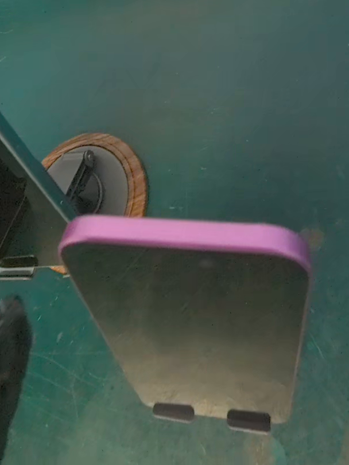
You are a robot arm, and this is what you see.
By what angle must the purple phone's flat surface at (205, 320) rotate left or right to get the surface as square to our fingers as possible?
Turn it right by 7°

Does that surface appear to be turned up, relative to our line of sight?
Nope

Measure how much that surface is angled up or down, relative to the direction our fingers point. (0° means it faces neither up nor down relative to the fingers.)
Down by 12°

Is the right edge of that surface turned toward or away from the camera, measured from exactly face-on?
Toward the camera

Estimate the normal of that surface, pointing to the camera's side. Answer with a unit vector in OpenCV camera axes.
(-0.15, 0.84, -0.53)

